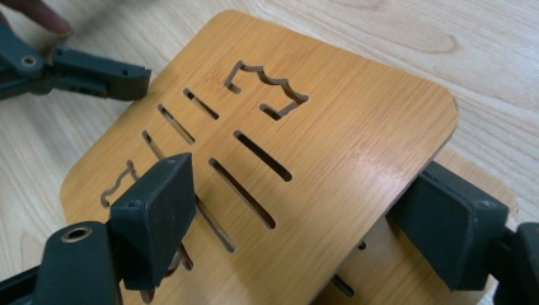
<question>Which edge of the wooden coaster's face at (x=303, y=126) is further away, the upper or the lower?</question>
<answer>The upper edge</answer>
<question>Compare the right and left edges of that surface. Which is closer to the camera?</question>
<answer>The right edge</answer>
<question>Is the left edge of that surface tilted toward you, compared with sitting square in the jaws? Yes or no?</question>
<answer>No</answer>
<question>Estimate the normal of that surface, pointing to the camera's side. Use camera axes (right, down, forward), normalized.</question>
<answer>x=-0.39, y=-0.34, z=-0.86</answer>
